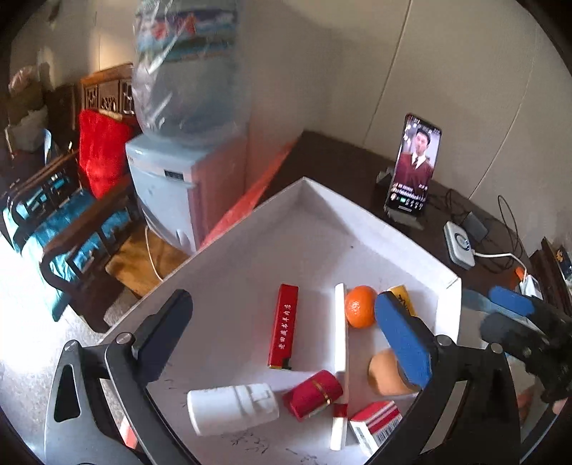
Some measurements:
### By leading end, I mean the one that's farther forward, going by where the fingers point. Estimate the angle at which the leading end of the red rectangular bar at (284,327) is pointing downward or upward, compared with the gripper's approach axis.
32 deg upward

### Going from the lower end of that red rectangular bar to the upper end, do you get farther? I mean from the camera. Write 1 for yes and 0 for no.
1

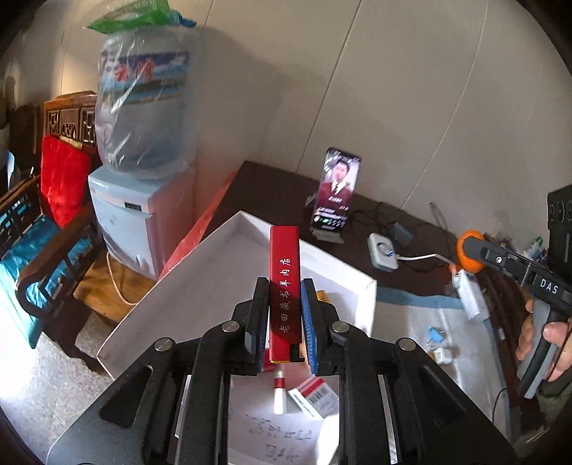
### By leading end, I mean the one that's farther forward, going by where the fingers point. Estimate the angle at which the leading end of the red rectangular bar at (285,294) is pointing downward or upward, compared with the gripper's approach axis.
45 deg upward

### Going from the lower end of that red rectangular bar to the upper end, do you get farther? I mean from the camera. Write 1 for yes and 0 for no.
1

